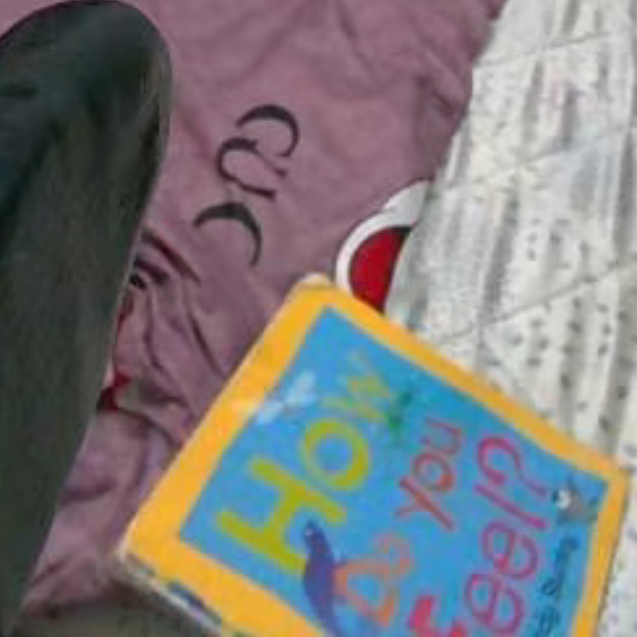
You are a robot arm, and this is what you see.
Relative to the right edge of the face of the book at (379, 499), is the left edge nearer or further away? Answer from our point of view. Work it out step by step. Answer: Normal (right, down, forward): [0.33, -0.55, -0.77]
Result: nearer
